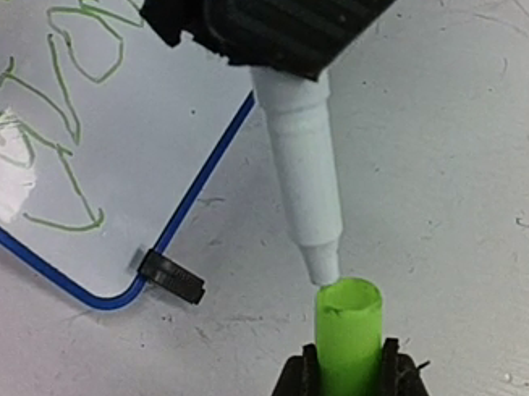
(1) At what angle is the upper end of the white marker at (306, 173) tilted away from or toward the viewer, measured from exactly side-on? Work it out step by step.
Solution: Ends: upper (289, 62); lower (325, 284)
Axis, lower to upper (right, down, forward): [-0.17, -0.76, -0.62]
Result: 39 deg toward
